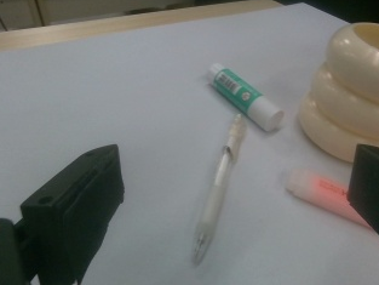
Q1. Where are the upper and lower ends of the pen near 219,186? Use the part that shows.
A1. 242,115 and 194,262

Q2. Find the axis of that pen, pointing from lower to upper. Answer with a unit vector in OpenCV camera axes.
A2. x=0.34, y=-0.70, z=0.63

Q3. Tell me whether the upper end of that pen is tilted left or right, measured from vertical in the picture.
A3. right

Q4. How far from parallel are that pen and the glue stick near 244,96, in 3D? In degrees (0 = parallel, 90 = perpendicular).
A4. 53 degrees

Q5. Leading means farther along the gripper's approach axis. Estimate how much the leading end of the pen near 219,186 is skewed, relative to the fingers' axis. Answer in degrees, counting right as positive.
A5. 19

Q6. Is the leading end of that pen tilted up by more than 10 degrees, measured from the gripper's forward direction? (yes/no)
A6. yes

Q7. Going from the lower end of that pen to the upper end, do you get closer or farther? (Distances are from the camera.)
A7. farther

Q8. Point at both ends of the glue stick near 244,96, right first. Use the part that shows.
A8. 279,125 and 210,68

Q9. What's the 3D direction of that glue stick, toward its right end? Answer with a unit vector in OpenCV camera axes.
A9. x=0.55, y=0.63, z=-0.54

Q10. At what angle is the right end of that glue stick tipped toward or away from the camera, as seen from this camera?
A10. 32 degrees toward

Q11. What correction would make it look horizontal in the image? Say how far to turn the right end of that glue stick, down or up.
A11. turn it 39 degrees up

